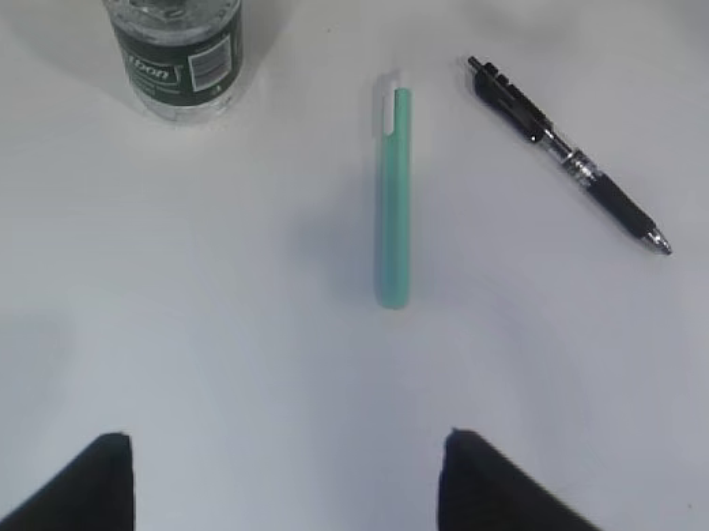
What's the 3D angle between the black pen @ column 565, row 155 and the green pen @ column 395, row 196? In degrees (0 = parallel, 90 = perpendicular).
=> 46°.
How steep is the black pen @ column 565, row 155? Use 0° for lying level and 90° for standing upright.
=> 0°.
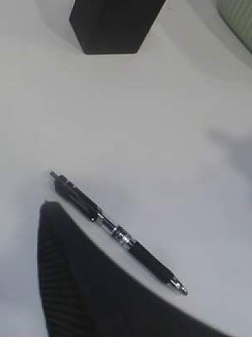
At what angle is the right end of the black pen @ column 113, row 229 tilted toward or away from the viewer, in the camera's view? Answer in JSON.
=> {"direction": "none", "degrees": 0}
